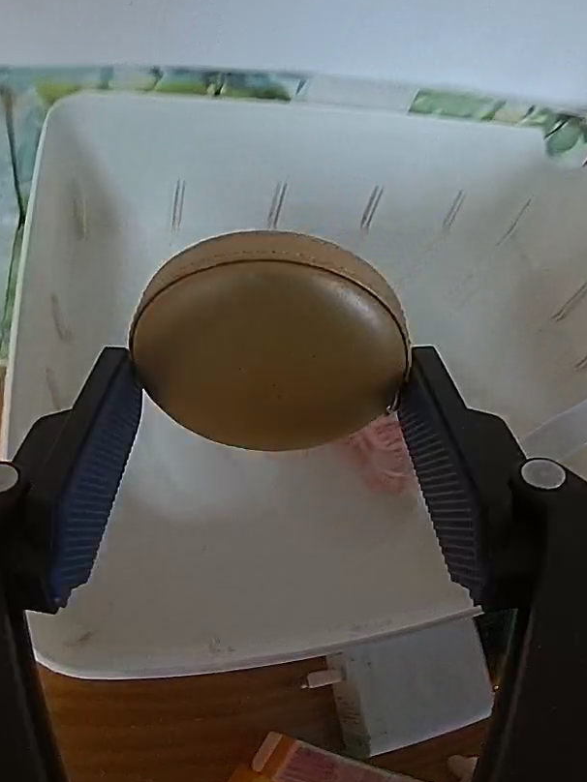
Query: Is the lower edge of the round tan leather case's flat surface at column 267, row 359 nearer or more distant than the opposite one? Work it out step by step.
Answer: Normal (right, down, forward): [0.03, 0.64, -0.77]
Result: More distant
